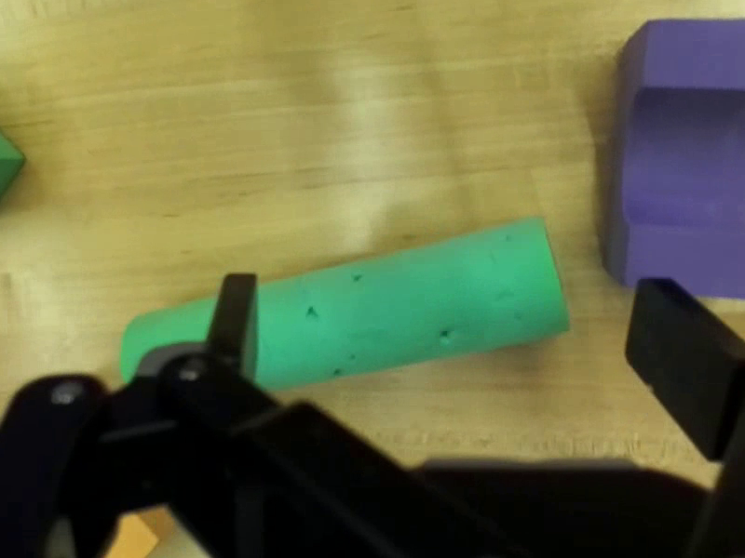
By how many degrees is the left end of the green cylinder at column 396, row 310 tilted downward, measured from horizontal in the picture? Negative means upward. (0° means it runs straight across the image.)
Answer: 12
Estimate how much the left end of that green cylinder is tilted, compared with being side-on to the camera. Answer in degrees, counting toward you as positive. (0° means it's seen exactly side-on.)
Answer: -13
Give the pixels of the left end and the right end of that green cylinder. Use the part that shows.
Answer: column 240, row 342 and column 559, row 277
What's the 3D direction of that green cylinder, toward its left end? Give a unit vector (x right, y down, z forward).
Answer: x=-0.95, y=0.21, z=0.23
